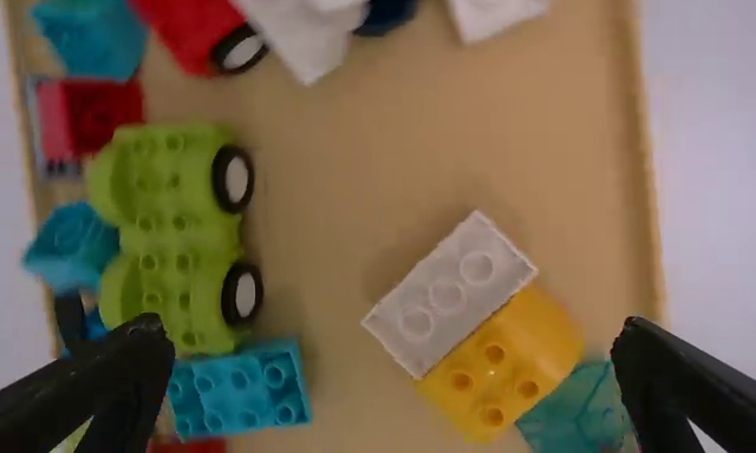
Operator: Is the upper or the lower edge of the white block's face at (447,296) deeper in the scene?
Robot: lower
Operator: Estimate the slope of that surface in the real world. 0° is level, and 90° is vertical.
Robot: 2 deg
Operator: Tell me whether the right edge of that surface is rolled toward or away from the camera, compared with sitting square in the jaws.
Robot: toward
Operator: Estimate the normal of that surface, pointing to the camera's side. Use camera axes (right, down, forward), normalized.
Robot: x=-0.25, y=0.14, z=-0.96
